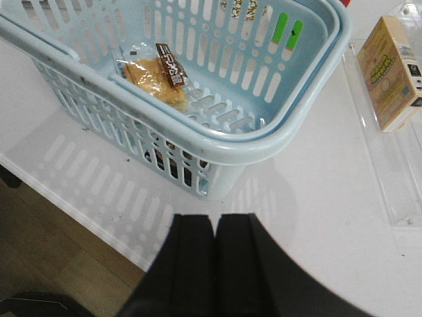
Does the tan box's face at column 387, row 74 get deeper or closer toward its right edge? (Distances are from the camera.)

closer

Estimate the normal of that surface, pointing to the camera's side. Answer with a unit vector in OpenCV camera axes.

x=-0.99, y=-0.04, z=-0.11

